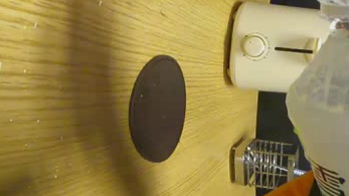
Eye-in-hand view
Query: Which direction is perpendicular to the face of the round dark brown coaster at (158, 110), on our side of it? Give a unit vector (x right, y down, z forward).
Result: [0.88, 0.12, -0.46]
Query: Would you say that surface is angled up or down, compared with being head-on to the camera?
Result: Down
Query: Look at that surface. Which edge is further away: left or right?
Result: The right edge
